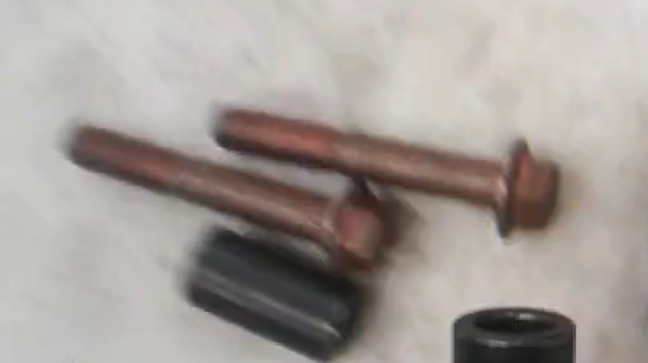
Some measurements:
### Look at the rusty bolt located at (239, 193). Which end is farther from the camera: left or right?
left

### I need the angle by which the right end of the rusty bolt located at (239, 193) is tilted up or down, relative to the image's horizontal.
down by 18 degrees

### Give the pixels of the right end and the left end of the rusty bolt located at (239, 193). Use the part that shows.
(386, 240) and (71, 139)

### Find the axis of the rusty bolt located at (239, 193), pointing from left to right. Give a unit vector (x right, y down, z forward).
[0.87, 0.28, -0.41]

